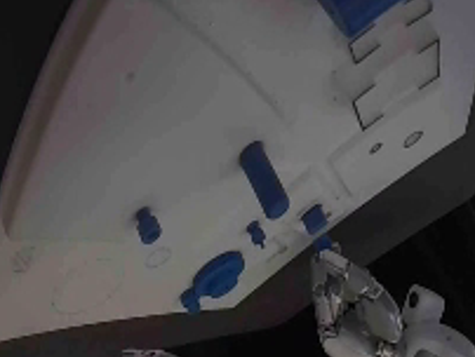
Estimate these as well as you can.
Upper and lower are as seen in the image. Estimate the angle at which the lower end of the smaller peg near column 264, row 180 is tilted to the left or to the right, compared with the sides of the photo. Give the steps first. Ends: lower column 281, row 215; upper column 247, row 145
Result: to the right by 26 degrees
